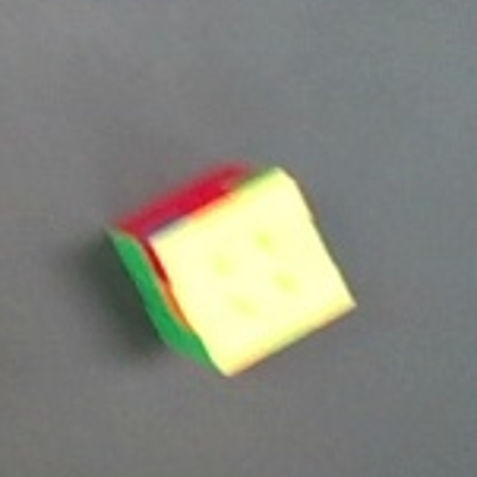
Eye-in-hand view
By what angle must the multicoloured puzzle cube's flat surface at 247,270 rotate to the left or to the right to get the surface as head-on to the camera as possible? turn it 23° left
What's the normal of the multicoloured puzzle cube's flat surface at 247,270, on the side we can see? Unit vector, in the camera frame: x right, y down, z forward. x=0.38, y=0.10, z=-0.92
